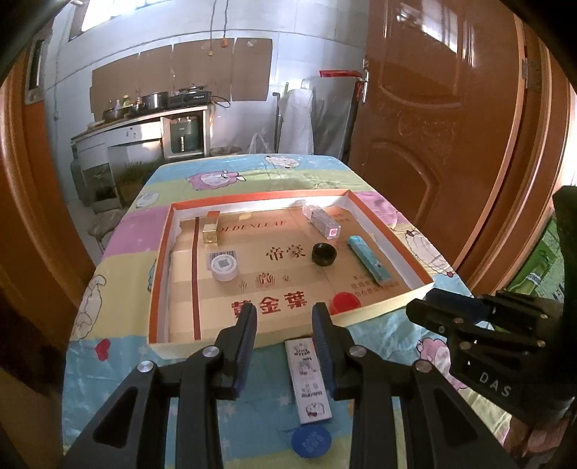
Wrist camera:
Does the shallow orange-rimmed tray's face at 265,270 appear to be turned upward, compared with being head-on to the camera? yes
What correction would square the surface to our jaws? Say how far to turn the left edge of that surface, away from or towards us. turn it 5 degrees away from us
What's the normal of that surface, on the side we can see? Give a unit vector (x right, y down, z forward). [0.10, -0.78, -0.61]
